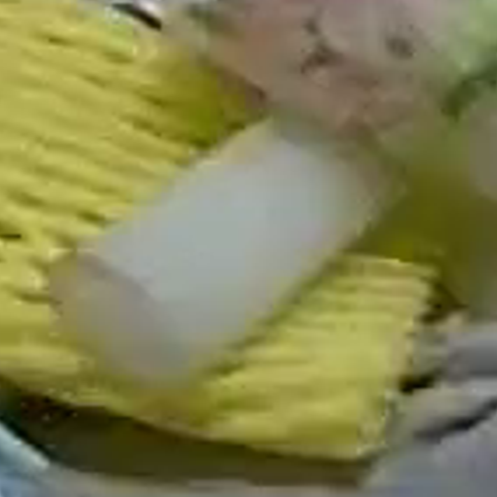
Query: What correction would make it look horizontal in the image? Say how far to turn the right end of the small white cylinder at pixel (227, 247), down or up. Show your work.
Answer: Ends: right (365, 138); left (87, 353)
Result: turn it down by 38 degrees
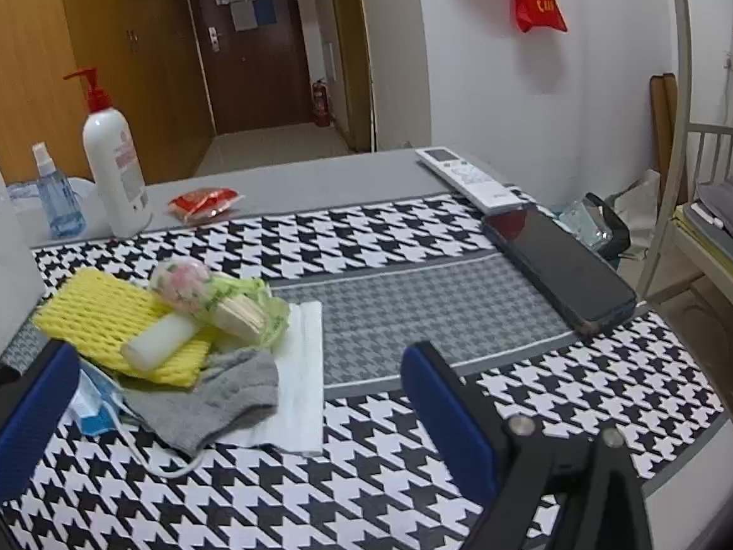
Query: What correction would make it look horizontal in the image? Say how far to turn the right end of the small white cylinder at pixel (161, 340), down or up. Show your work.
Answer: Ends: right (193, 315); left (129, 365)
Result: turn it down by 37 degrees
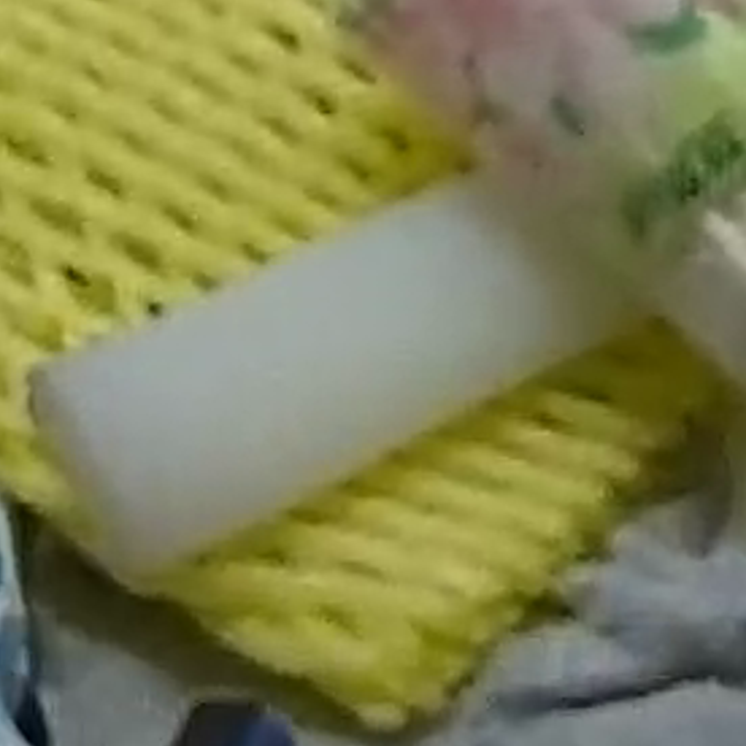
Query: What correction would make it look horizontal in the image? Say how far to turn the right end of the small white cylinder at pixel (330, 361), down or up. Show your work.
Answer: Ends: right (603, 228); left (59, 495)
Result: turn it down by 26 degrees
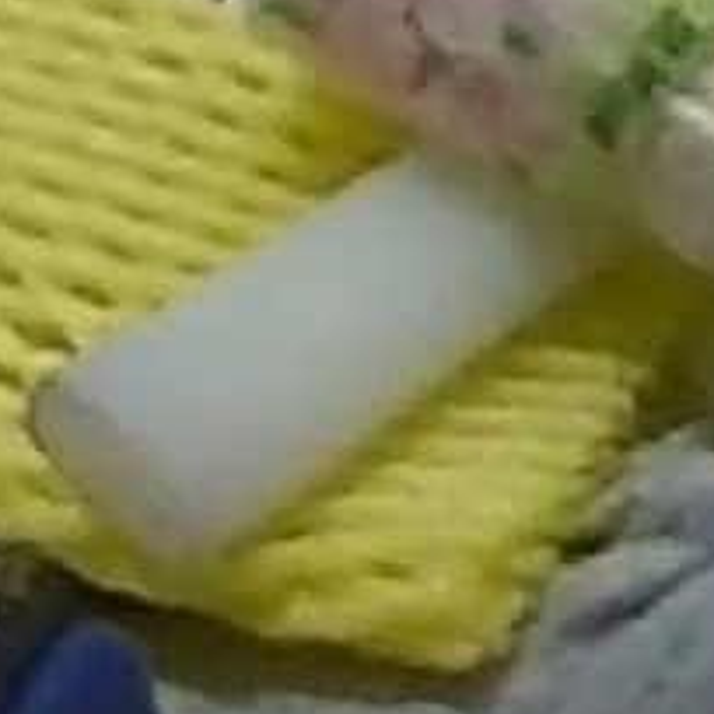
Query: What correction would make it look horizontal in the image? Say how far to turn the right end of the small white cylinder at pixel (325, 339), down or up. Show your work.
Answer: Ends: right (574, 173); left (78, 506)
Result: turn it down by 34 degrees
